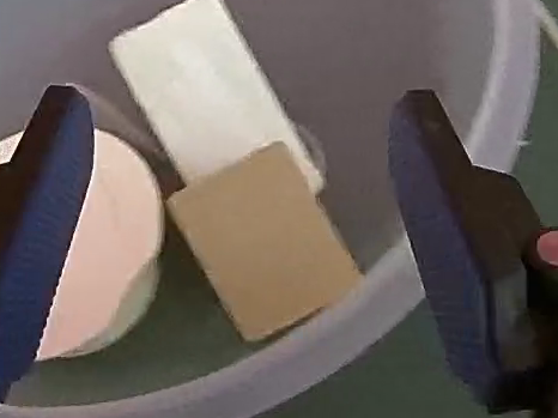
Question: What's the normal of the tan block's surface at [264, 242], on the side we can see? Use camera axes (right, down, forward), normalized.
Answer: x=0.00, y=0.02, z=-1.00

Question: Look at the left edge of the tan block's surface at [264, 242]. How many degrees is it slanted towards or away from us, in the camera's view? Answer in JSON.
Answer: {"direction": "away", "degrees": 1}

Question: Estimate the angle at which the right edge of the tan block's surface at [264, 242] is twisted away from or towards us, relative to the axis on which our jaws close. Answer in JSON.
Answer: {"direction": "towards", "degrees": 3}

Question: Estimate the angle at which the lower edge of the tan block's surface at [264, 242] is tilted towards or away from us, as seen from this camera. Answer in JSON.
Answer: {"direction": "away", "degrees": 4}

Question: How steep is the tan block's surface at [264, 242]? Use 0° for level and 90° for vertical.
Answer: 32°

